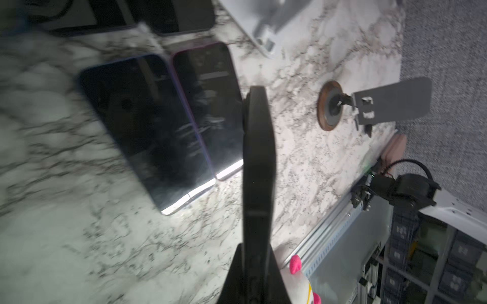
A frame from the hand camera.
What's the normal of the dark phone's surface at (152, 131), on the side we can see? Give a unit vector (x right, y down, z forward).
[0.55, 0.20, -0.81]

